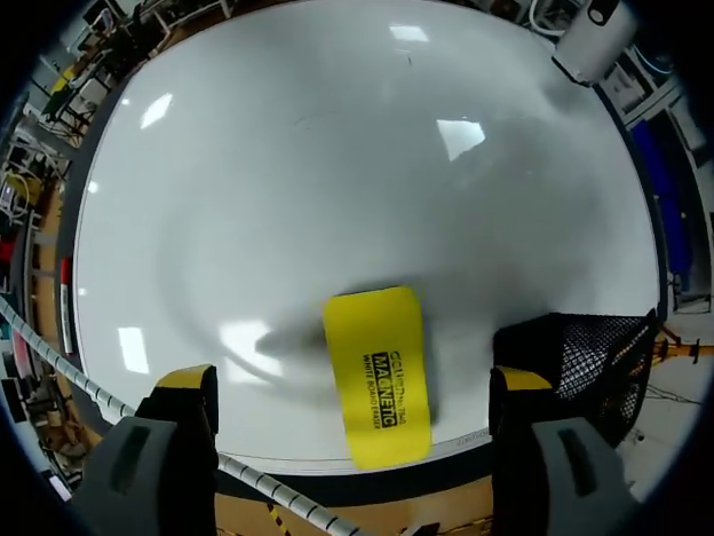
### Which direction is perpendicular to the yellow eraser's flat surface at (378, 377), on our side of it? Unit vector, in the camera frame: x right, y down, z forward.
[-0.03, -0.13, -0.99]

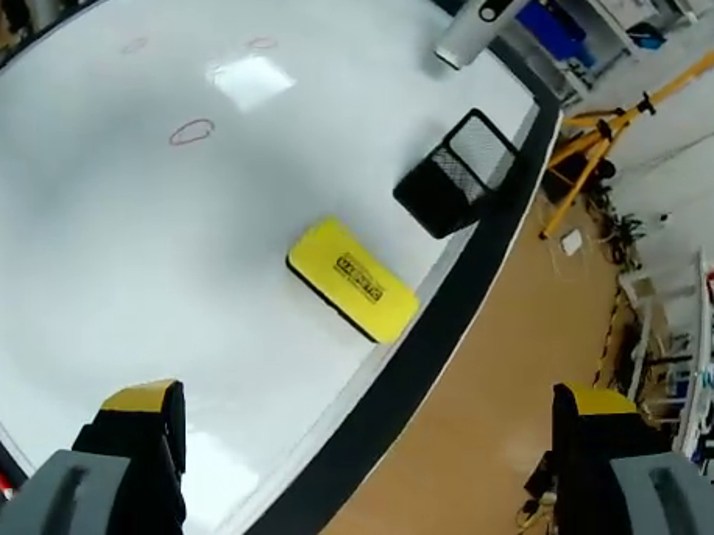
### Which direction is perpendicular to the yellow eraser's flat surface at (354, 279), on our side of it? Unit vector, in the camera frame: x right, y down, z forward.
[0.34, -0.22, -0.91]

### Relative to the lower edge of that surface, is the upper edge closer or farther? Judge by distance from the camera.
Farther.

